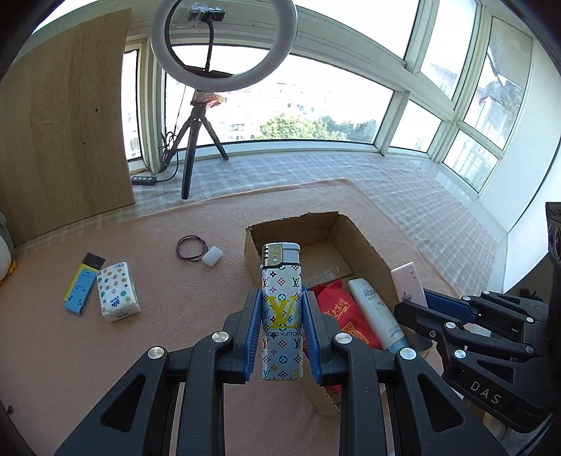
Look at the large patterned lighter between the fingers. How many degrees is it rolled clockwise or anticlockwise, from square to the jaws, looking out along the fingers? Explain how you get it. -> Ends: upper (281,242); lower (283,380)
Axis, lower to upper (right, down, forward): x=-0.02, y=-0.92, z=0.38
Fingers: x=-0.01, y=-0.22, z=0.98
Result: 1° anticlockwise.
